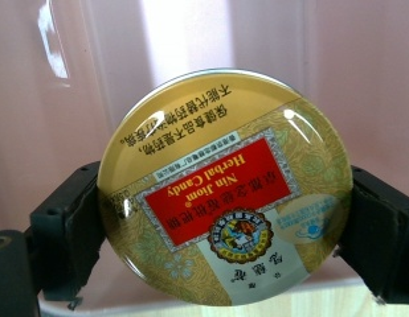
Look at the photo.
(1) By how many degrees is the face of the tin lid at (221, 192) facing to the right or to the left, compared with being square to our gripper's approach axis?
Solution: 2 degrees to the left.
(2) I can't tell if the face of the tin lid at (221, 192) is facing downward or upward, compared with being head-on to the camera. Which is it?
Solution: Downward.
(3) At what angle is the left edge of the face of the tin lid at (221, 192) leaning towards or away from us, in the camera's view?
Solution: 5 degrees towards us.
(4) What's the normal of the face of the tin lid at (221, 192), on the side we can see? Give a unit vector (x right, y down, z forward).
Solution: x=0.02, y=0.29, z=-0.96
